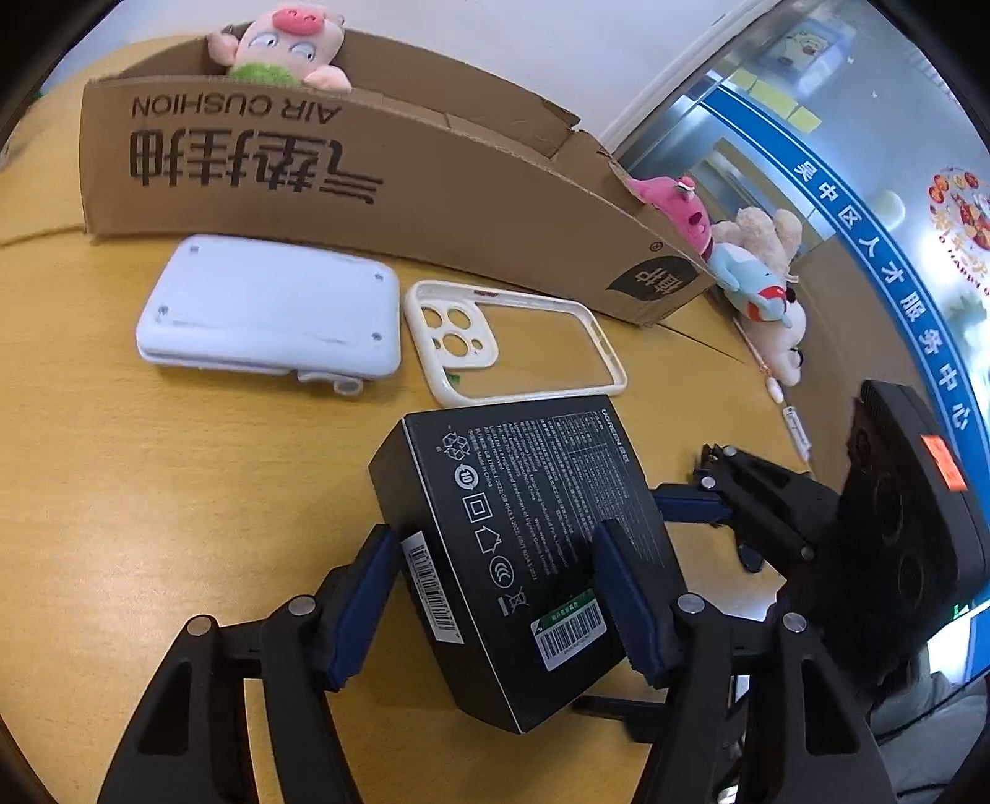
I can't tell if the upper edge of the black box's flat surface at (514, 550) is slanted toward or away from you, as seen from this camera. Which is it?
away
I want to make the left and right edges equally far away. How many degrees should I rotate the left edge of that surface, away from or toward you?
turn it 33 deg away from me
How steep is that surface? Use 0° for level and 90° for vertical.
2 deg
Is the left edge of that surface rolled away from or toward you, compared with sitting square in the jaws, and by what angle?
30 deg toward
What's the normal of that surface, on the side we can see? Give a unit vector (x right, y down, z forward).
x=0.51, y=-0.44, z=-0.74
